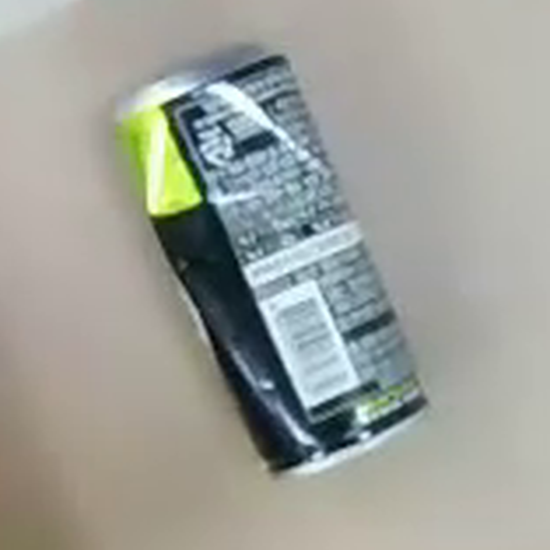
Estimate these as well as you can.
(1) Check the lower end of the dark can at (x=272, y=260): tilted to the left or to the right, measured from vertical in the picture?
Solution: to the right
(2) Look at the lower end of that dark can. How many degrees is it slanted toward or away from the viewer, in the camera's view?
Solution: away from the viewer by 1°
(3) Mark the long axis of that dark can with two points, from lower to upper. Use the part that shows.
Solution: (x=352, y=455) and (x=196, y=62)
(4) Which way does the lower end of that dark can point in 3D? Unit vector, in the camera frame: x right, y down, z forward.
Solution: [0.38, 0.93, 0.02]
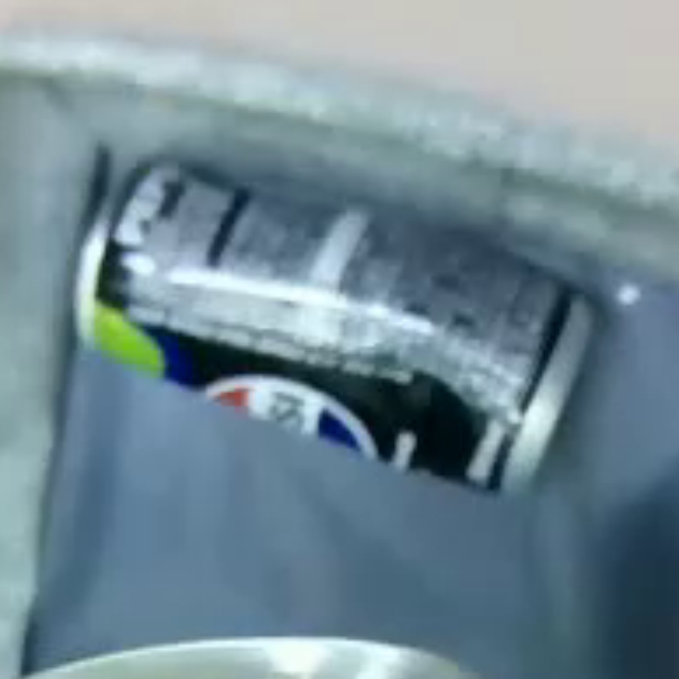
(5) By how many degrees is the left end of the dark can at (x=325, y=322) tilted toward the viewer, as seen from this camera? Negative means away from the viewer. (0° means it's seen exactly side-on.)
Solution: -7
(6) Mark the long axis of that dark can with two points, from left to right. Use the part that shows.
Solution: (x=82, y=245) and (x=564, y=411)
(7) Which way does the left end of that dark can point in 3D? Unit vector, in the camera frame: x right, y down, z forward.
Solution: [-0.94, -0.33, 0.10]
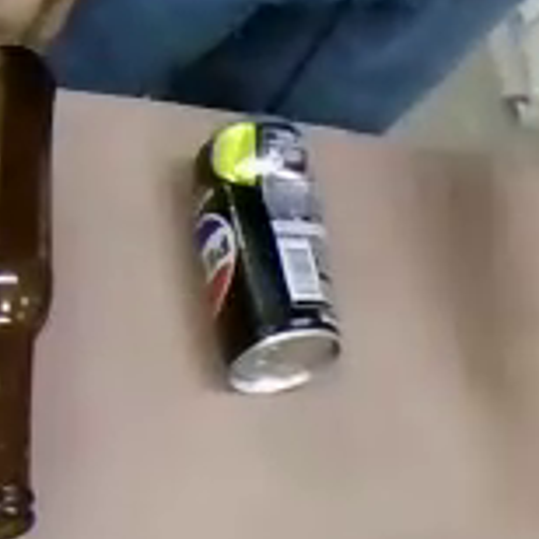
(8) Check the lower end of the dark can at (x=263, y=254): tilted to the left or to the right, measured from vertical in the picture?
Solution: to the right
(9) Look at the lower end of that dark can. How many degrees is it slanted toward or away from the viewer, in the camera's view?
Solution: toward the viewer by 28°
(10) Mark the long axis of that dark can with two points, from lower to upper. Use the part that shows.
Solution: (x=290, y=387) and (x=242, y=120)
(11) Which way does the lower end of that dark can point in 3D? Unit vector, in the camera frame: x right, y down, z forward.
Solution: [0.20, 0.87, -0.45]
